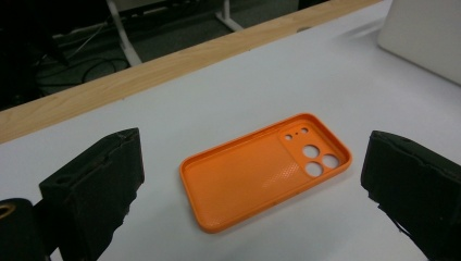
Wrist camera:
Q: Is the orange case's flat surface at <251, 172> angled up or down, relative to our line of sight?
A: Up.
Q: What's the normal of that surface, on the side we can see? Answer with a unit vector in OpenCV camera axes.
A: x=-0.03, y=-0.64, z=-0.77
